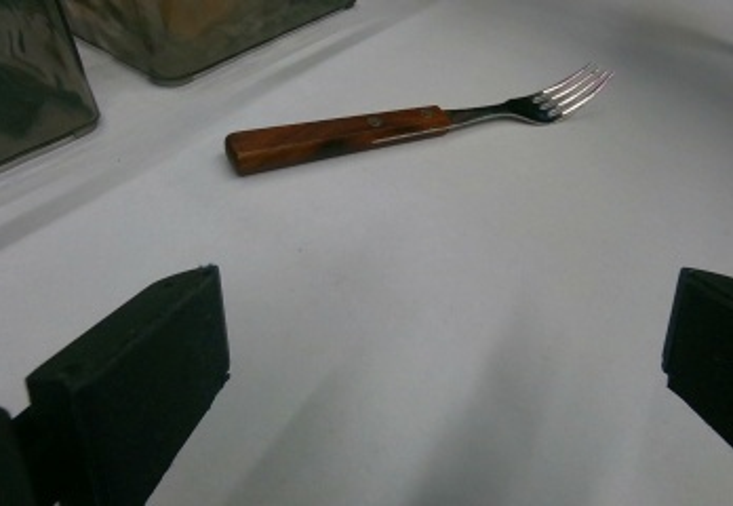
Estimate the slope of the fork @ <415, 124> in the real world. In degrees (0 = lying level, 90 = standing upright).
3°
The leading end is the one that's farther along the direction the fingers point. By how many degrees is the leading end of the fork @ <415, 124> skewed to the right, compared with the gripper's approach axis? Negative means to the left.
57
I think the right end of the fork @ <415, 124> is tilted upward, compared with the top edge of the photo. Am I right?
Yep
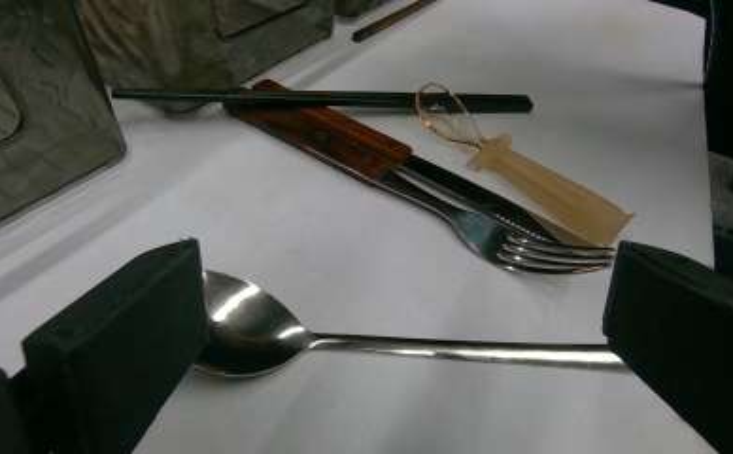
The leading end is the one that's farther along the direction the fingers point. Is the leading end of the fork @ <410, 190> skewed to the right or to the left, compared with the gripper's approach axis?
Left
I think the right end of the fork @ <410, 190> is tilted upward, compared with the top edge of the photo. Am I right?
Nope
